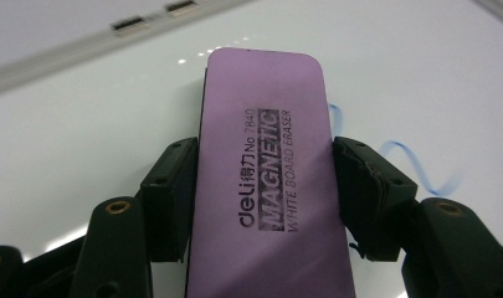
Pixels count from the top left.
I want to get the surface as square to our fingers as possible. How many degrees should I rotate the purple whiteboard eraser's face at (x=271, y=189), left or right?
turn it 7° left
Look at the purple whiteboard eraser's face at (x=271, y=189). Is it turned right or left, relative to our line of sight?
right
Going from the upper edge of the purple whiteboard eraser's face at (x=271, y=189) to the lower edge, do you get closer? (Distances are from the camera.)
yes
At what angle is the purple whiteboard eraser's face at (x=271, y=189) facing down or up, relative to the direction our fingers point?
42° up
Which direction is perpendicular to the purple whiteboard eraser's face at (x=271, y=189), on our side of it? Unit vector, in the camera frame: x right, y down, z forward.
x=0.14, y=-0.39, z=-0.91
